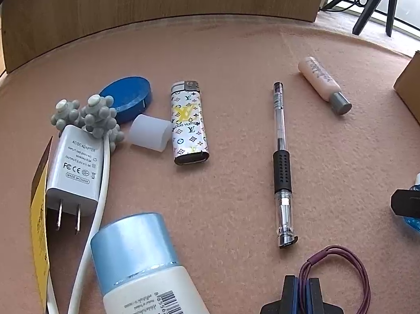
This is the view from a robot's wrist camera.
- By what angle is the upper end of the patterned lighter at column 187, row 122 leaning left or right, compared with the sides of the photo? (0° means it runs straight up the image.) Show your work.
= Ends: upper column 185, row 80; lower column 190, row 163
Result: 3 deg left.
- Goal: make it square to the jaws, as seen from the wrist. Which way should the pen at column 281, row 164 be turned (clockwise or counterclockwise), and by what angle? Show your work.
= Ends: upper column 278, row 82; lower column 286, row 247
Axis, lower to upper (right, down, forward): x=0.11, y=-0.78, z=0.62
Fingers: x=0.35, y=-0.02, z=0.94
Result: Turn it 6 deg clockwise.
